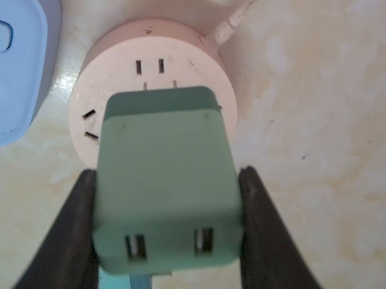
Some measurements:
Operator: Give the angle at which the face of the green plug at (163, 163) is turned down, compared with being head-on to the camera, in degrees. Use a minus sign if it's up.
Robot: -37
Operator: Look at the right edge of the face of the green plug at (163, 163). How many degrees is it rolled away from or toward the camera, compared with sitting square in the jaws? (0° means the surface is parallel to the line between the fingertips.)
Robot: toward by 2 deg
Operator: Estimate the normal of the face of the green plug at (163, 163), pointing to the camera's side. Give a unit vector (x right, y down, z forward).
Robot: x=0.03, y=-0.64, z=-0.76
